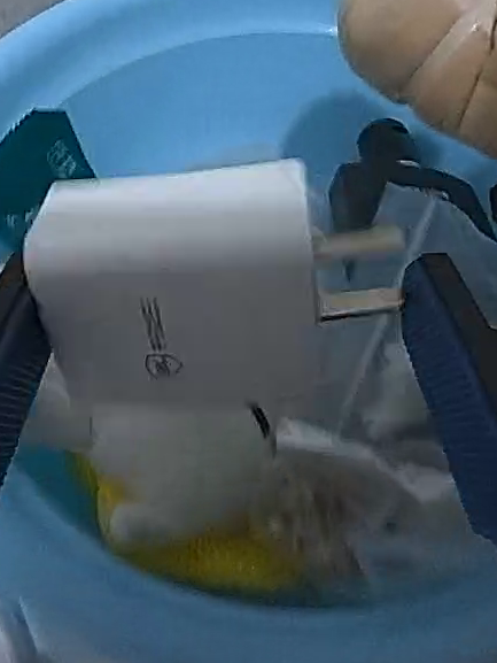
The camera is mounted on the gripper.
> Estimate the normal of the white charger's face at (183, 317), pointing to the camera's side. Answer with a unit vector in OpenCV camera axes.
[0.03, 0.63, -0.77]
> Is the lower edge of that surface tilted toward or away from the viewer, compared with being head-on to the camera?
Away.
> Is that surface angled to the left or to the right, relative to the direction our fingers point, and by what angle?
0 deg.
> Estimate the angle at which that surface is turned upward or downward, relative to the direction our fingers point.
4 deg down.
